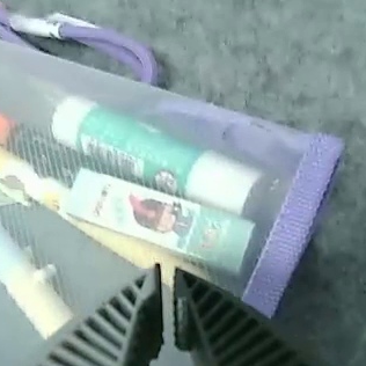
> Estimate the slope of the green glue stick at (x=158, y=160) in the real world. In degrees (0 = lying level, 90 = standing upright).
6°
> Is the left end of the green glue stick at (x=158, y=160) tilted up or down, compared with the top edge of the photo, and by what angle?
22° up
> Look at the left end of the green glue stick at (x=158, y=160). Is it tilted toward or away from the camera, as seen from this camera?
away
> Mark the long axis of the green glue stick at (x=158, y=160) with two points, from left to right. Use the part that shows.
(x=52, y=116) and (x=259, y=201)
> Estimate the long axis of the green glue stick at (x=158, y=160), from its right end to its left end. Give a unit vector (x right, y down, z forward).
(-0.83, -0.35, 0.43)
